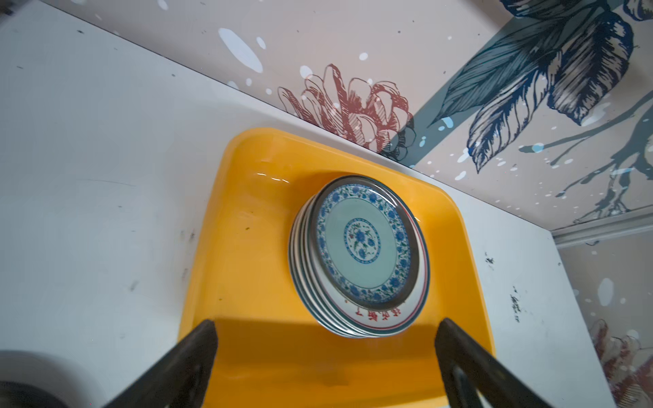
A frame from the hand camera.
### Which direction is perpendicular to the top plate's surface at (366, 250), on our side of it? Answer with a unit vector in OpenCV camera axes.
(0.43, -0.40, -0.81)

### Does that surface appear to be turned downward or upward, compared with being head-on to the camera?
Up.

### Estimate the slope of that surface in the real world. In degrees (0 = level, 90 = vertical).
2°.

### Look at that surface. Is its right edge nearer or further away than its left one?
Further away.

